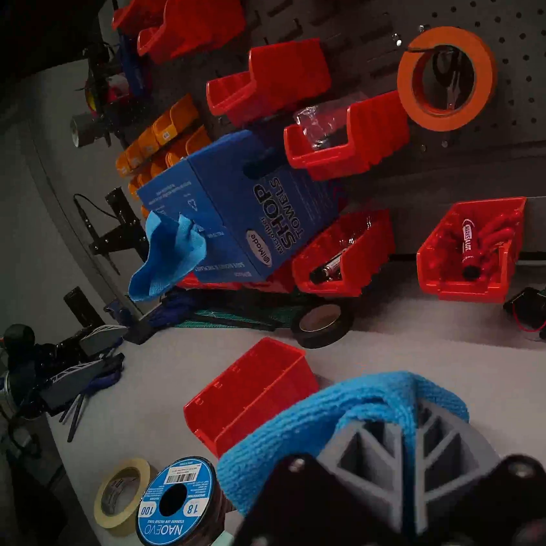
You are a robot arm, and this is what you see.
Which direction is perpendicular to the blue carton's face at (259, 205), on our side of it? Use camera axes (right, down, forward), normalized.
(0.61, -0.02, -0.79)
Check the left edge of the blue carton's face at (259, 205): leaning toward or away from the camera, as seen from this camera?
toward the camera
